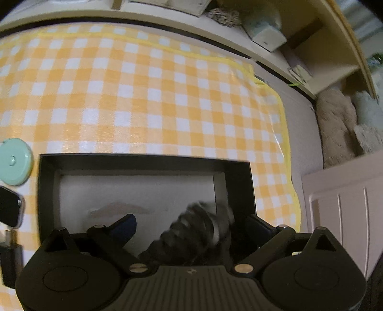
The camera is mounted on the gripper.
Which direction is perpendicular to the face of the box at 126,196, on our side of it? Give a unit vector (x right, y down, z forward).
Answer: [0.47, -0.25, -0.85]
